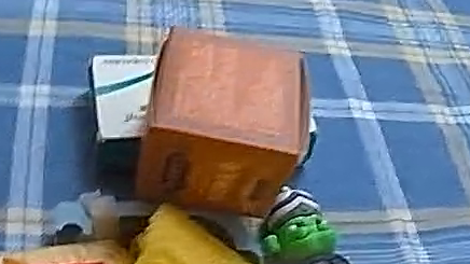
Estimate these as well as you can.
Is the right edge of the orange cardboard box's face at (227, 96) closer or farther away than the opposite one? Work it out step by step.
Normal (right, down, forward): [0.24, -0.54, -0.80]
Result: Farther away
